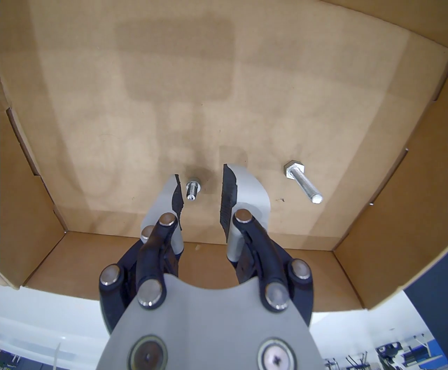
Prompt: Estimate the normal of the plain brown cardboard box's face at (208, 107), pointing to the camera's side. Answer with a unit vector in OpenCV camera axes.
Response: (0.02, 0.56, -0.83)

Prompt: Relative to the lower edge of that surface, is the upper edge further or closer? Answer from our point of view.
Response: Closer.

